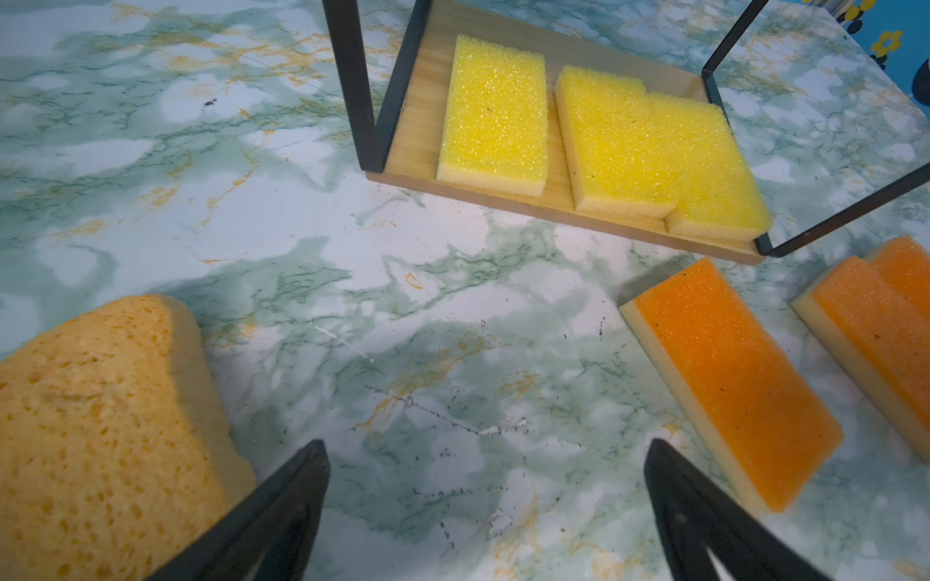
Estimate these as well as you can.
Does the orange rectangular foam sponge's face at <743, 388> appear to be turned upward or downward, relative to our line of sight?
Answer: Up.
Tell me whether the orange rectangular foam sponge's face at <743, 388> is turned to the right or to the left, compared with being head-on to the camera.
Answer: Right.
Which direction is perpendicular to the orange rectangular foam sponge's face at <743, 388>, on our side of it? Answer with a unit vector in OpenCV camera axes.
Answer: (0.14, -0.38, -0.91)
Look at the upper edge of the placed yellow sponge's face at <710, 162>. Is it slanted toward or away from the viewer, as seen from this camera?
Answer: Away.
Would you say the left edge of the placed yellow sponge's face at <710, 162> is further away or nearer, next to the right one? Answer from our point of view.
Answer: Nearer.
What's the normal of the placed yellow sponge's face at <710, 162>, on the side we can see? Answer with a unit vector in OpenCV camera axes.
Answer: (0.15, -0.38, -0.91)
